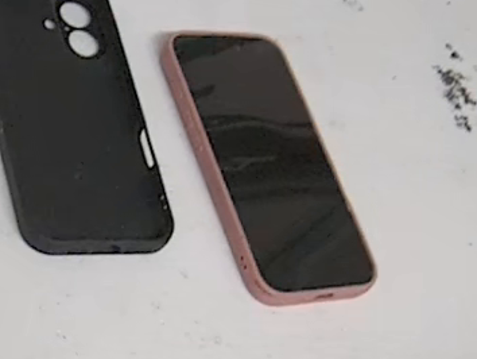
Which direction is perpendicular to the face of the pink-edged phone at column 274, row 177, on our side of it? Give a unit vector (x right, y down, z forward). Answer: [0.46, -0.59, -0.66]
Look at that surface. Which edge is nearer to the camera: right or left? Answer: Left
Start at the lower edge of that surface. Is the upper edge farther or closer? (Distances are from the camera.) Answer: Farther
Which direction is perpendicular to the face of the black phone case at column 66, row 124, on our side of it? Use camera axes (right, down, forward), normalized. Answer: [0.46, -0.61, -0.65]
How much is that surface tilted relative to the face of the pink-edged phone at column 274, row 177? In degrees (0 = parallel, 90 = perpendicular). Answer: 1°
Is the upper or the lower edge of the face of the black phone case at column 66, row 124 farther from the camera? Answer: Upper
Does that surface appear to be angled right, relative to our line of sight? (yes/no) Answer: Yes
